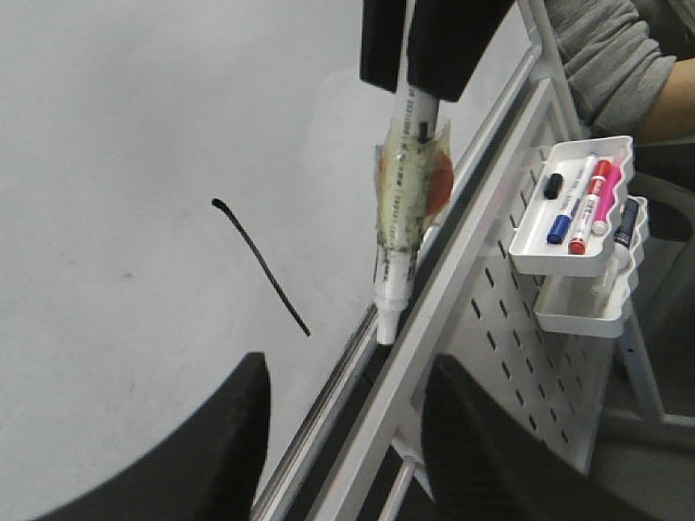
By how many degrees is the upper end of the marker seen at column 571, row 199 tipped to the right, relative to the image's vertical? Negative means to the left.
24

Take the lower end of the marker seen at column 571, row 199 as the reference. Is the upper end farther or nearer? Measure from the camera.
Farther

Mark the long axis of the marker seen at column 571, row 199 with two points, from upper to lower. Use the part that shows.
column 592, row 153 and column 551, row 244

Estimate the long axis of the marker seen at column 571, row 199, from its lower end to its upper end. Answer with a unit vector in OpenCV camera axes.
x=0.51, y=-0.70, z=0.51

